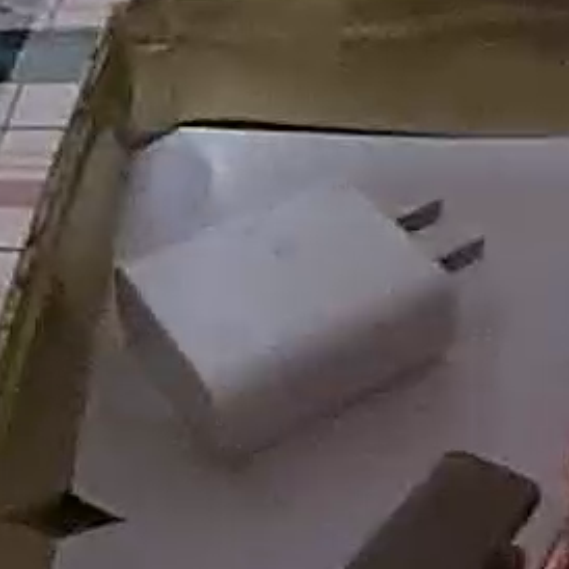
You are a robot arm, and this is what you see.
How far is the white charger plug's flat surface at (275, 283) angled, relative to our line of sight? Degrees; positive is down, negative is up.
-40
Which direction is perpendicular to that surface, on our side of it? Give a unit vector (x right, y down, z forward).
x=0.02, y=-0.65, z=-0.76
